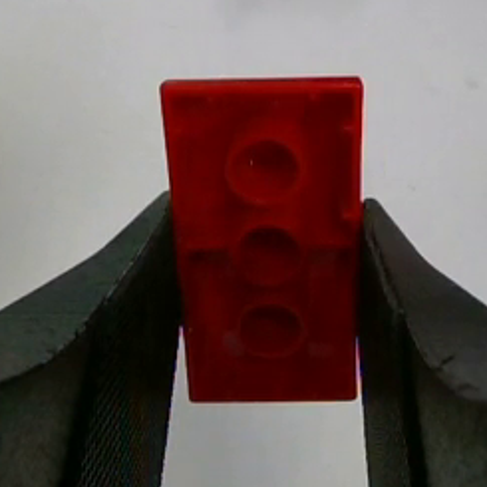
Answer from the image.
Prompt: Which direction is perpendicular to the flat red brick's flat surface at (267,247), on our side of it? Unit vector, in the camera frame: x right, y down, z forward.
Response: [-0.07, 0.52, -0.85]

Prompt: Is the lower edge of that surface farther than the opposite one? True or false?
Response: true

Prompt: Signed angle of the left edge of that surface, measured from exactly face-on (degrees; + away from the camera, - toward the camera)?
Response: 3

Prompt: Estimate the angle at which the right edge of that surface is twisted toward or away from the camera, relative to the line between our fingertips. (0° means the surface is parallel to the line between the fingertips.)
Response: 0 deg

